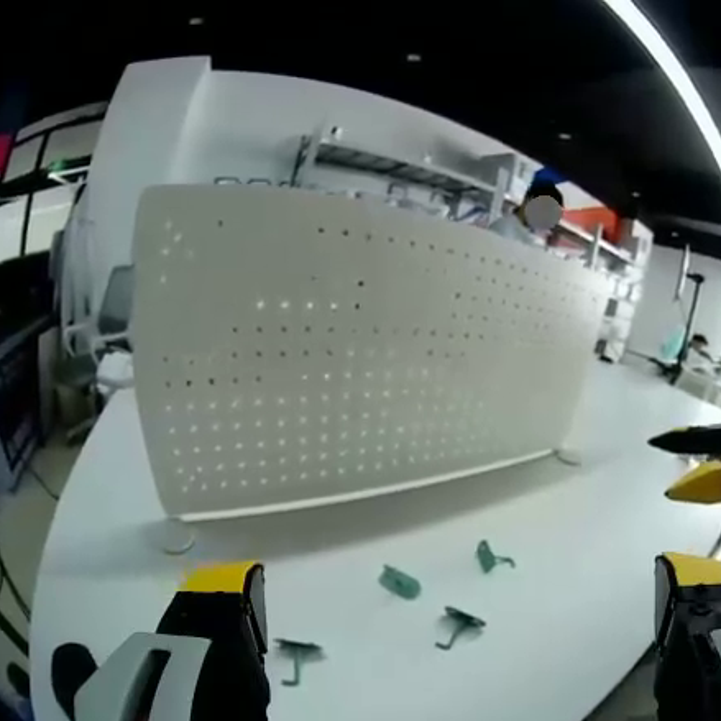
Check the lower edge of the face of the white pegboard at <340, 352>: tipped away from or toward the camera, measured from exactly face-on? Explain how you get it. Normal (right, down, forward): (0.34, 0.31, -0.89)
Result: away
